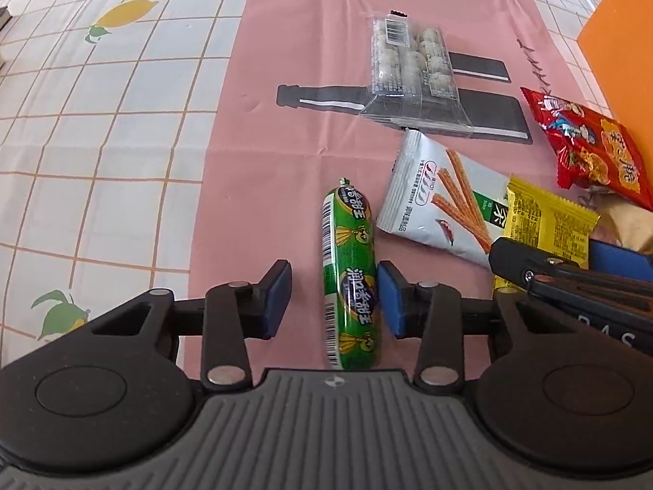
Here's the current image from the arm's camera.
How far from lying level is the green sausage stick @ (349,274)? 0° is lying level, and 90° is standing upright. 4 degrees.
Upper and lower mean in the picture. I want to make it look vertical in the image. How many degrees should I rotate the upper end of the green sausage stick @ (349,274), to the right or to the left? Turn it 2 degrees right.
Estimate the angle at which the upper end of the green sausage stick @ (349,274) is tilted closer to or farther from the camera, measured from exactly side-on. 18 degrees farther.
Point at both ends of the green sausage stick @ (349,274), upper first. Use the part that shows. (346,178) and (352,369)
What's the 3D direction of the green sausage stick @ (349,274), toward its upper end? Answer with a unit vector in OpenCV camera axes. (0.00, -0.93, 0.37)
